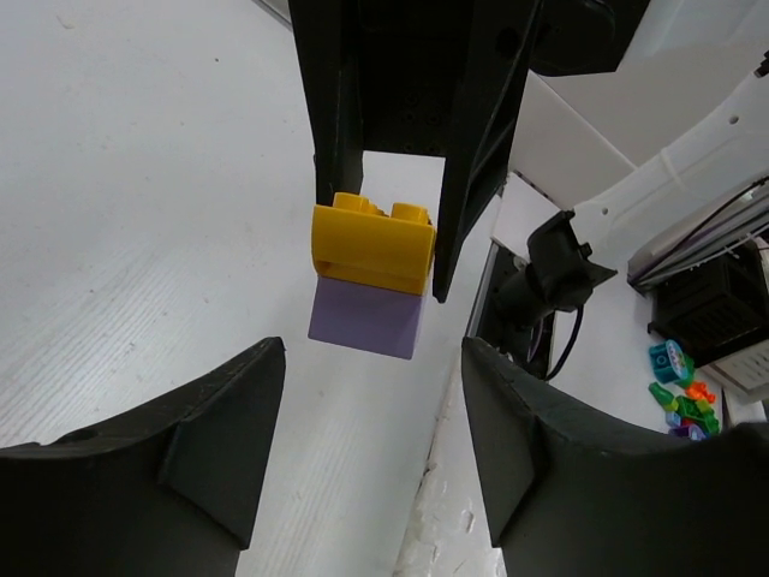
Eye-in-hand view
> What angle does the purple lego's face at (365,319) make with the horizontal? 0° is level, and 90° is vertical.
62°.
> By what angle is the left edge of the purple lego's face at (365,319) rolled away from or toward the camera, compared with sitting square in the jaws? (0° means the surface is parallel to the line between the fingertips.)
4° away.
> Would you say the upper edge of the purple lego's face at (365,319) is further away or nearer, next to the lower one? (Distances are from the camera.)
Nearer.
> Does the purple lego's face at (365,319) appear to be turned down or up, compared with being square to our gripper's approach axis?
Up.
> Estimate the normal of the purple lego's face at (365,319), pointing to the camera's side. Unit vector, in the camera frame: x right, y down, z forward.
[-0.07, 0.34, -0.94]
